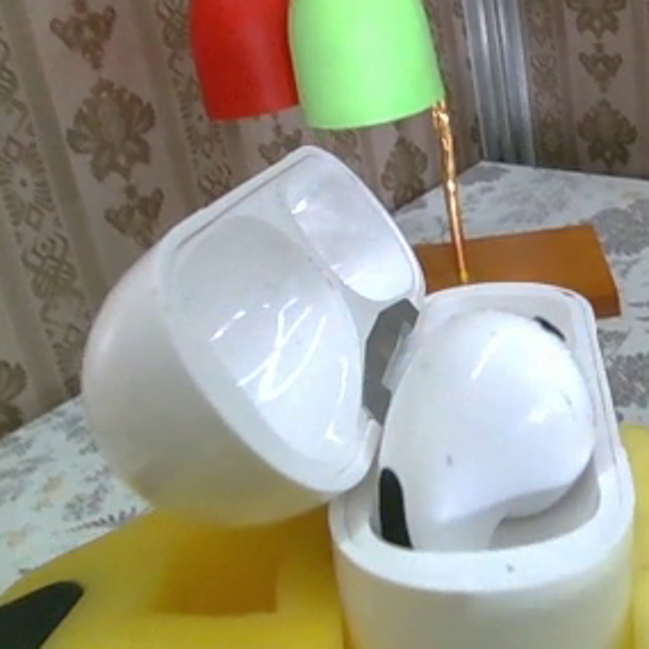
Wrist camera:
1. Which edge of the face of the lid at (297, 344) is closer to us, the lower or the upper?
Lower.
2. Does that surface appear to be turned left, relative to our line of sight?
No.
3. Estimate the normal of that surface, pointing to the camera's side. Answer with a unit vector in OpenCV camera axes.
(0.65, -0.66, -0.38)
